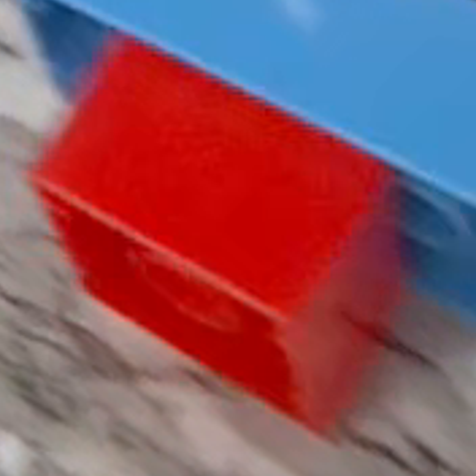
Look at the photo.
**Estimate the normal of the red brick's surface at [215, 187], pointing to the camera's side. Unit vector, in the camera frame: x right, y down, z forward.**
(-0.10, -0.38, -0.92)

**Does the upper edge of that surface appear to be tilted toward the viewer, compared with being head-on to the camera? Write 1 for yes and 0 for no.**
0

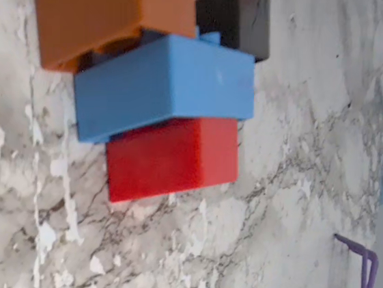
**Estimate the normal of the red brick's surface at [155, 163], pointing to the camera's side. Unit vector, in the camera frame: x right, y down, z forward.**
(-0.38, 0.08, -0.92)

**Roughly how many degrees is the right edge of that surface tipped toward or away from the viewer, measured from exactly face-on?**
toward the viewer by 26°

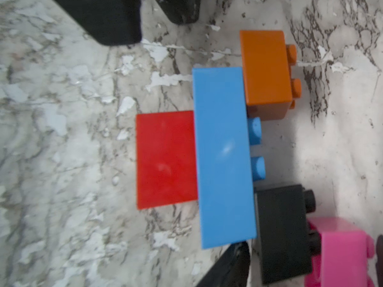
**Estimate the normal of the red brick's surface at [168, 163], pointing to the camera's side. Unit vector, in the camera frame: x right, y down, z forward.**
(-0.27, -0.10, -0.96)

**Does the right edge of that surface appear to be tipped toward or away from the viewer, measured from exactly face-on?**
toward the viewer

